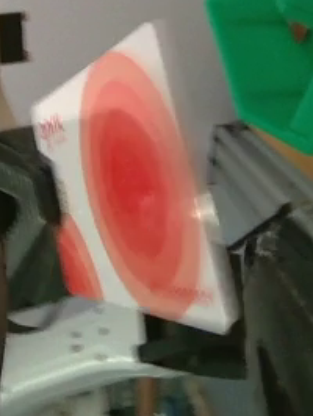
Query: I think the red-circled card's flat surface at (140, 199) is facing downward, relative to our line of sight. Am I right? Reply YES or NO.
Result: YES
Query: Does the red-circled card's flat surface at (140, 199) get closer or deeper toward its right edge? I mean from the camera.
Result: closer
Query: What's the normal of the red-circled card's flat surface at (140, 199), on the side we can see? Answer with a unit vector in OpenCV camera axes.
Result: x=-0.86, y=0.24, z=-0.44
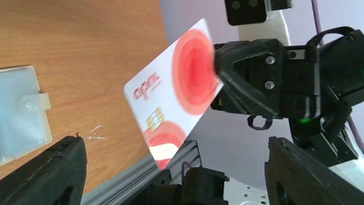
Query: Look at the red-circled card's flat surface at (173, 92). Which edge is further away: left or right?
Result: right
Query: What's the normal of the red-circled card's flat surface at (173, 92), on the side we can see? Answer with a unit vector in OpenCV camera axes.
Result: x=0.79, y=0.04, z=-0.61
